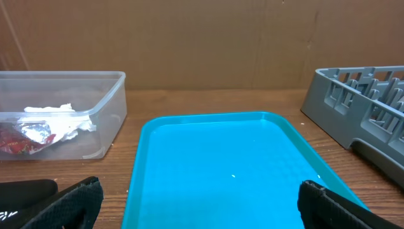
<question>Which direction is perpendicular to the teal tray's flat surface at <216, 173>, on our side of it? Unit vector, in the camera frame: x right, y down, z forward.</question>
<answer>[0.02, -0.87, -0.50]</answer>
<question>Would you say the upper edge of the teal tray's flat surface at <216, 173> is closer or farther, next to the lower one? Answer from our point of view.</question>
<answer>farther</answer>
